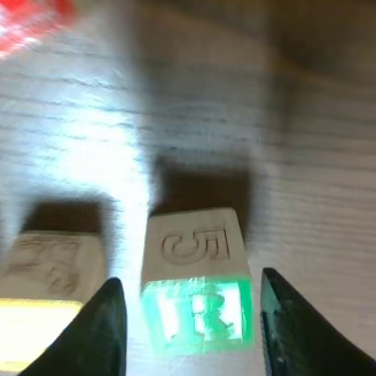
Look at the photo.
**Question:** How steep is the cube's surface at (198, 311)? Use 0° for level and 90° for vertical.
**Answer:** 10 degrees.

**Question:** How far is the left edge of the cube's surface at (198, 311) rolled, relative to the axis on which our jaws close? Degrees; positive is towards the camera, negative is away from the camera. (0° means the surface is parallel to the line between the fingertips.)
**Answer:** -1

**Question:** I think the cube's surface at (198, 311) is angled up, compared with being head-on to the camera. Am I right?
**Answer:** No.

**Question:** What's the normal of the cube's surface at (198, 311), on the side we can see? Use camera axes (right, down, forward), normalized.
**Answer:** [-0.01, 0.39, -0.92]

